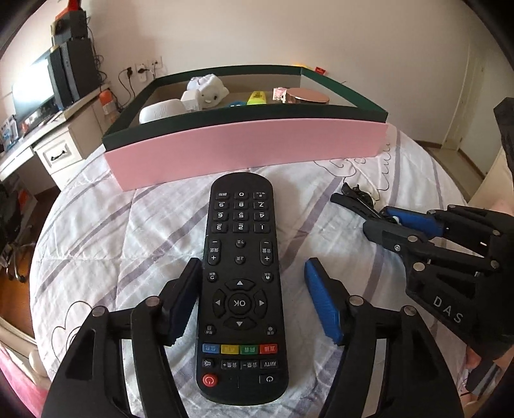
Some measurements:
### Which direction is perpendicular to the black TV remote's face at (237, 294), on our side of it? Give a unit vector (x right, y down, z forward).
(0.02, -0.66, -0.75)

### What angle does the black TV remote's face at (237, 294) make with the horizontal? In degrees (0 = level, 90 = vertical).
0 degrees.

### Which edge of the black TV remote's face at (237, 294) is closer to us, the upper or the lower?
Lower.

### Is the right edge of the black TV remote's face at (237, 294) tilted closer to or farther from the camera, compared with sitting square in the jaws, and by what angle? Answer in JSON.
{"direction": "closer", "degrees": 1}

